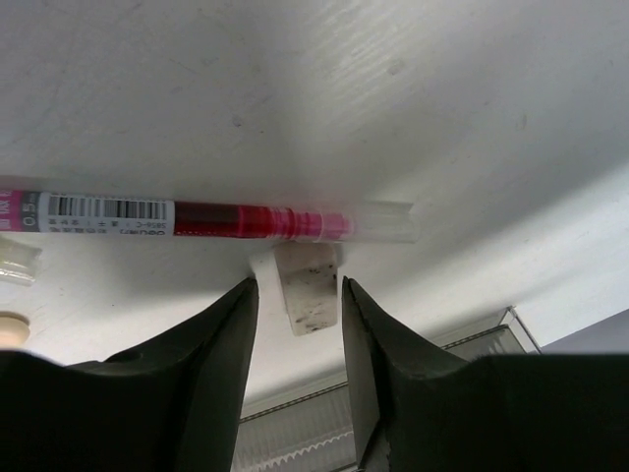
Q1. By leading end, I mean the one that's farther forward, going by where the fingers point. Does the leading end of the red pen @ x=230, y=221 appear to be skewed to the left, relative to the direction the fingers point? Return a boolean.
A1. False

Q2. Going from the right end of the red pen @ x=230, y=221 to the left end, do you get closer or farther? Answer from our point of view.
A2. Closer

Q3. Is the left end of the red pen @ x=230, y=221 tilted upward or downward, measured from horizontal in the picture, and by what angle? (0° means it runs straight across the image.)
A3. 2 degrees upward

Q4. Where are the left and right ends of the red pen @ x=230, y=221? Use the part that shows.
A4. x=0, y=212 and x=416, y=228

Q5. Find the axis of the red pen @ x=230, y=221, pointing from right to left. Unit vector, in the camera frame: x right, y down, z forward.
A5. x=-0.86, y=-0.02, z=-0.51

